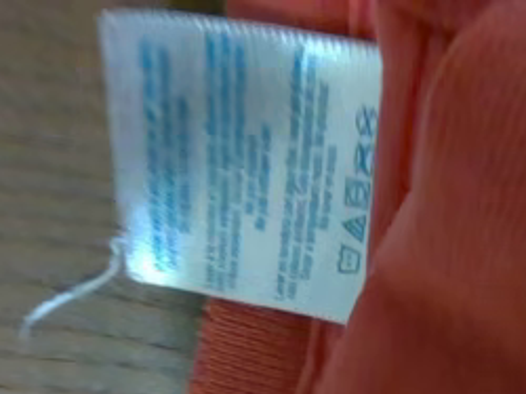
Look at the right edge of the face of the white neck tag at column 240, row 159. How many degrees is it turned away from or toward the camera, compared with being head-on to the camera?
toward by 15°
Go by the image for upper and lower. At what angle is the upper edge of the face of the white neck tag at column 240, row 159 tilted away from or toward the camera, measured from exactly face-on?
toward by 3°
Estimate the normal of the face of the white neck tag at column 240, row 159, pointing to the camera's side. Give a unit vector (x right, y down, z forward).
(-0.24, 0.09, -0.97)
